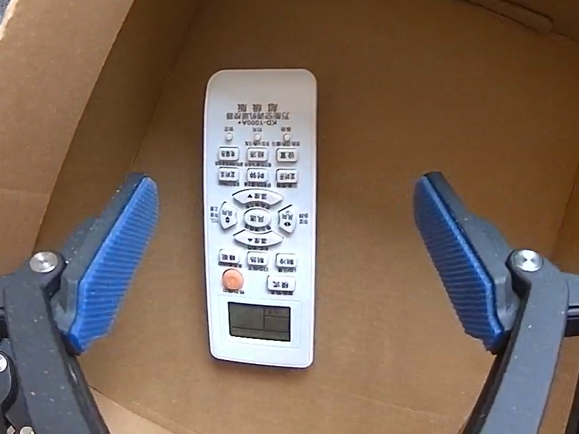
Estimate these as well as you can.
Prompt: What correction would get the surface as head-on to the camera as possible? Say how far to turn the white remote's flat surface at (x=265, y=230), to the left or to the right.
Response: Turn it right by 11°

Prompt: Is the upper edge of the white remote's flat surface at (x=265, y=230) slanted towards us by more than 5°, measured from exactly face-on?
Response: Yes

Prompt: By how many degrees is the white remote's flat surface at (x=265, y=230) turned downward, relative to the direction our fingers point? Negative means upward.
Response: -23

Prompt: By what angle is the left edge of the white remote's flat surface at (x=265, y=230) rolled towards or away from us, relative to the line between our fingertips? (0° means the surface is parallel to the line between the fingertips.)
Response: Away by 8°

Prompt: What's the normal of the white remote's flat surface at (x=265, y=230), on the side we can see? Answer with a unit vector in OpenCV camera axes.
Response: [-0.13, 0.21, -0.97]

